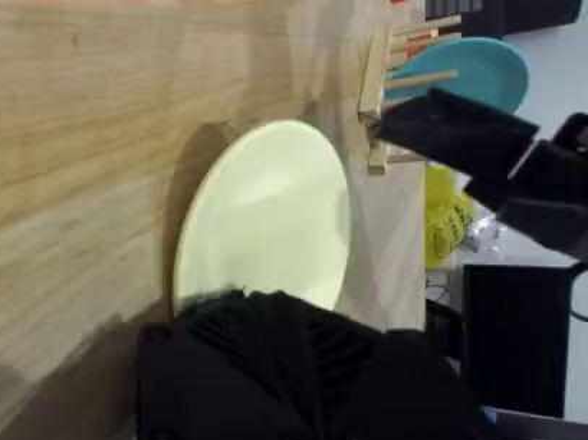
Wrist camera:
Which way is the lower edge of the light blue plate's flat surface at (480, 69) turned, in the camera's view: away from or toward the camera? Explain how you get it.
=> Normal (right, down, forward): [-0.04, 0.77, -0.63]
Result: Away from the camera.
